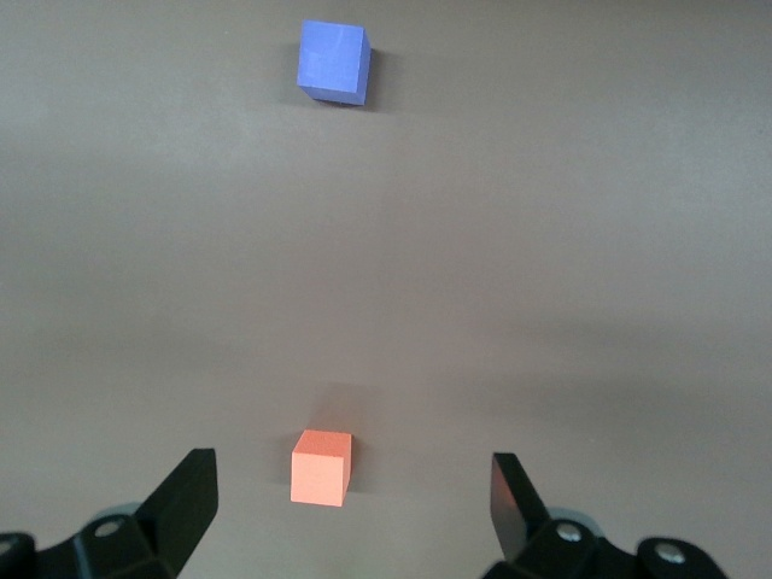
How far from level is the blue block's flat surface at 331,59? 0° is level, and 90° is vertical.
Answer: 2 deg
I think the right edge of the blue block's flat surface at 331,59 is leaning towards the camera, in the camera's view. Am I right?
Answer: yes
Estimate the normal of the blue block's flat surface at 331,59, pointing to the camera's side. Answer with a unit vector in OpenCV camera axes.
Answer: (-0.09, 0.21, -0.97)
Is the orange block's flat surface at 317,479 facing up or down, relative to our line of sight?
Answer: down
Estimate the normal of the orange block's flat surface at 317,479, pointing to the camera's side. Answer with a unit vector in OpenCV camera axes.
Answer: (-0.06, 0.14, -0.99)
